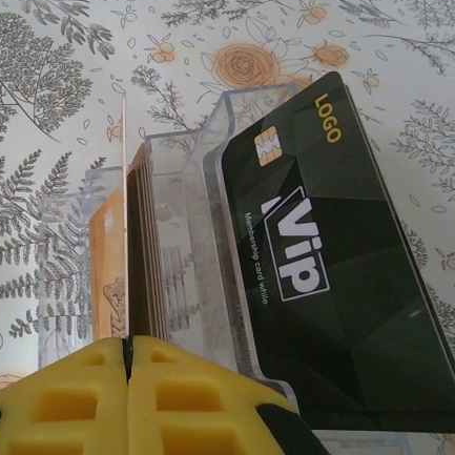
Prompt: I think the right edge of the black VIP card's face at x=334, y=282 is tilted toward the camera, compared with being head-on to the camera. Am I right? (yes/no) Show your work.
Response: Normal (right, down, forward): [-0.67, -0.15, -0.72]
Result: Yes

